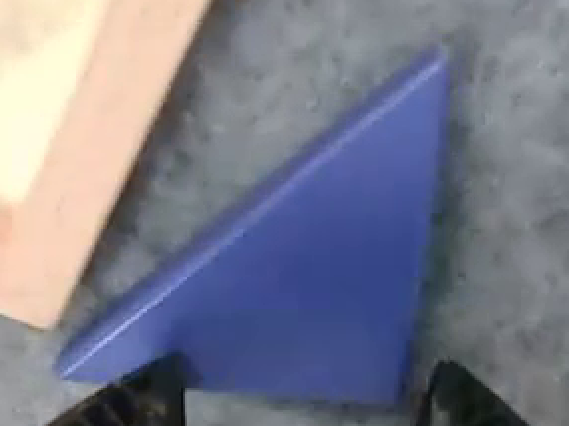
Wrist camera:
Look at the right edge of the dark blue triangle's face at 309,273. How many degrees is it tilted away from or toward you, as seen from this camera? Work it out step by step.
Normal (right, down, forward): x=-0.02, y=0.39, z=-0.92
Result: 0°
